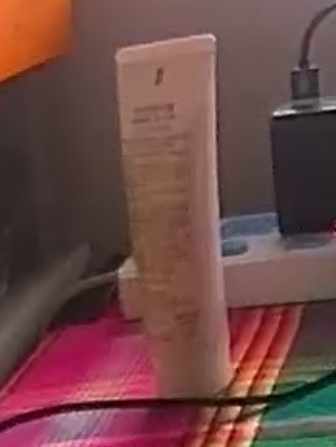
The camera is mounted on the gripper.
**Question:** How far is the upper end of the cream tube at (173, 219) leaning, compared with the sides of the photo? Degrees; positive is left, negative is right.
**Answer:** 4

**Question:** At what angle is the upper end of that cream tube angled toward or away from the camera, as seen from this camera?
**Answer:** toward the camera by 9°

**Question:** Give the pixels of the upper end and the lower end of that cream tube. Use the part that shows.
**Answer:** (166, 38) and (193, 399)

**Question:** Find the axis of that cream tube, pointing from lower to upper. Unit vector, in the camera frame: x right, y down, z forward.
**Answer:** x=-0.14, y=-0.98, z=-0.16

